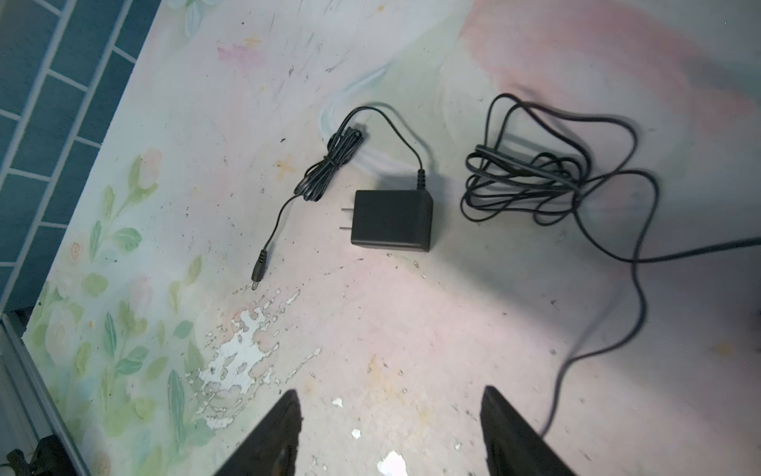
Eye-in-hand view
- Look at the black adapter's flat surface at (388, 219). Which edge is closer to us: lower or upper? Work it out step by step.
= Normal (right, down, forward): x=-0.39, y=-0.13, z=-0.91
Result: Lower.
